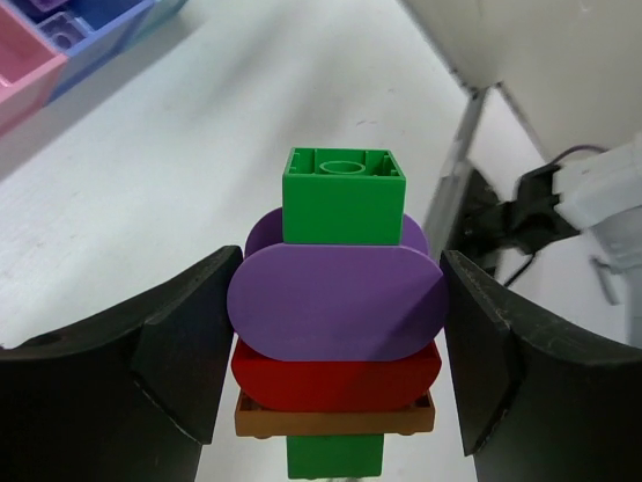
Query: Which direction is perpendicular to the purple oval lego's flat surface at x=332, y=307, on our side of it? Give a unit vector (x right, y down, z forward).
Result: [-0.04, 0.38, -0.92]
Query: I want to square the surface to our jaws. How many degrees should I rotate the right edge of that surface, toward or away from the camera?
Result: turn it 2 deg toward the camera
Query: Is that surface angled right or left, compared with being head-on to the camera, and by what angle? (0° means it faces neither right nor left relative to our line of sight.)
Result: 1 deg left
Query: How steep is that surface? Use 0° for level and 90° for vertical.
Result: 52 deg
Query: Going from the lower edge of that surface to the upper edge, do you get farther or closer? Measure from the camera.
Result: closer
